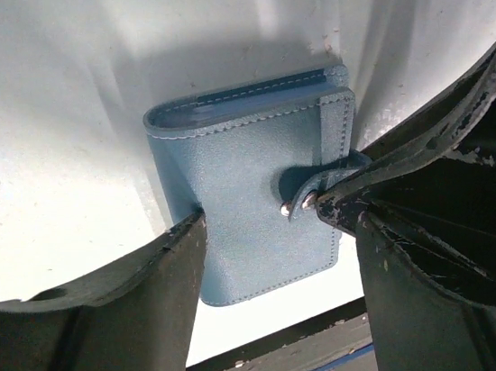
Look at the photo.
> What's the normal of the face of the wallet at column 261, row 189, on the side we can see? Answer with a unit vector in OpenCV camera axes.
(0.26, 0.58, -0.77)
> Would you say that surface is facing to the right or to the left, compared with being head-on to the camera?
To the right.
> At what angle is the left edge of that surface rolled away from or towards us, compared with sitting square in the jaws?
19 degrees towards us.
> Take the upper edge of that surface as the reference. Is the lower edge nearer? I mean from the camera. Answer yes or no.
No.
